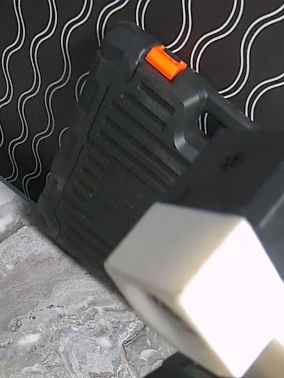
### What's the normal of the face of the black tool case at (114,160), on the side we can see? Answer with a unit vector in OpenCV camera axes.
(-0.36, 0.32, -0.88)

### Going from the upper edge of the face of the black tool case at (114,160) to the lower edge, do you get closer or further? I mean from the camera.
further

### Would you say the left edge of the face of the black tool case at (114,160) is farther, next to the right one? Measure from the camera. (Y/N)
Y

